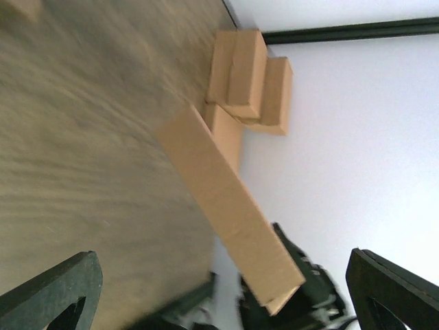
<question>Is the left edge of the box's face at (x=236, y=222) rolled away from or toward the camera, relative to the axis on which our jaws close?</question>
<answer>away from the camera</answer>
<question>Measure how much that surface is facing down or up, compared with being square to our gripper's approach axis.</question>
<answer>up by 26 degrees</answer>
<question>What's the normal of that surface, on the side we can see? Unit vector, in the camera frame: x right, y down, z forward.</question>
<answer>[-0.17, -0.03, -0.99]</answer>
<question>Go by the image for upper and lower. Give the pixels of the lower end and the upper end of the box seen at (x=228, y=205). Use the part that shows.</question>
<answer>(x=287, y=306) and (x=175, y=114)</answer>
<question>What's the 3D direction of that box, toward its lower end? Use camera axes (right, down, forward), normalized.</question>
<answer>[0.50, 0.86, -0.11]</answer>
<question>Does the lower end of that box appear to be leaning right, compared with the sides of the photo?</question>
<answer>yes</answer>
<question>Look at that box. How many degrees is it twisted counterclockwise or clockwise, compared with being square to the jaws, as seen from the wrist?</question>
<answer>counterclockwise by 34 degrees</answer>
